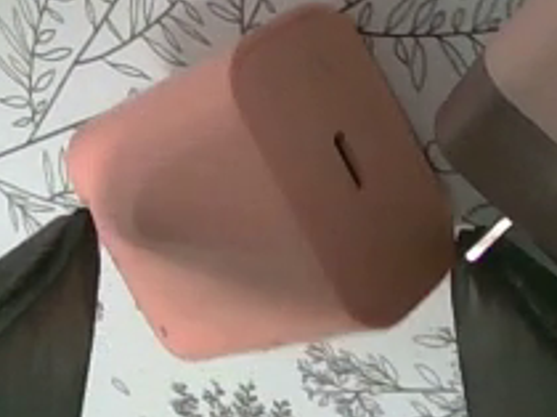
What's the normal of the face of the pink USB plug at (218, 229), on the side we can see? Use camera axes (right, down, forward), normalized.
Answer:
(-0.54, 0.48, -0.70)
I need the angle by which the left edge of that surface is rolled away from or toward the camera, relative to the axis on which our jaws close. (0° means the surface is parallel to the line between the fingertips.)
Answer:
32 degrees away from the camera
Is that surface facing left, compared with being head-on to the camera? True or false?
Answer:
true
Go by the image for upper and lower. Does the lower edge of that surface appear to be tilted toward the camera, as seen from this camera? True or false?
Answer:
false
